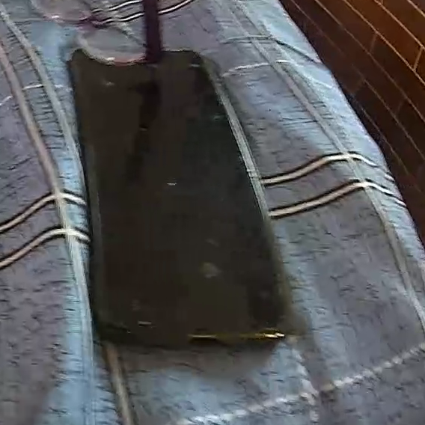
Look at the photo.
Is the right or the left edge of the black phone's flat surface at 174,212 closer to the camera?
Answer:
left
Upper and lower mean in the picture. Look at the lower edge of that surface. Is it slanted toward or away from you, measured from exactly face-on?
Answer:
toward
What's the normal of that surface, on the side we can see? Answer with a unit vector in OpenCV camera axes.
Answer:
x=0.28, y=-0.61, z=-0.74
